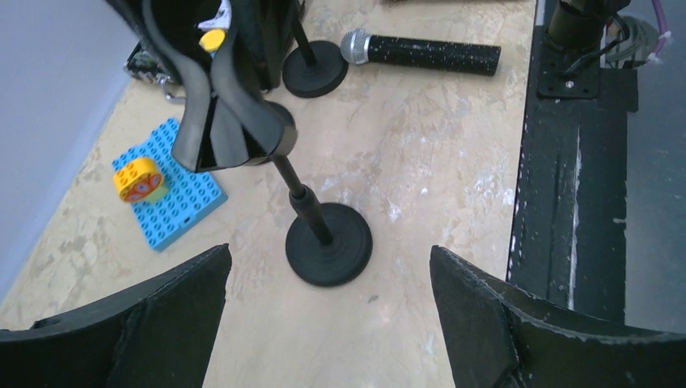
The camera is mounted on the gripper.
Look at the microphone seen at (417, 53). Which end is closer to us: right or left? The right end.
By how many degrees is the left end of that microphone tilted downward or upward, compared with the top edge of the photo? 7° upward.
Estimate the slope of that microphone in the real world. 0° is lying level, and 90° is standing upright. 4°.
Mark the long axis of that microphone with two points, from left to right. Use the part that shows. (341, 43) and (498, 63)
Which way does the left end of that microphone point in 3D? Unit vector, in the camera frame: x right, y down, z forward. (-0.93, -0.23, 0.27)
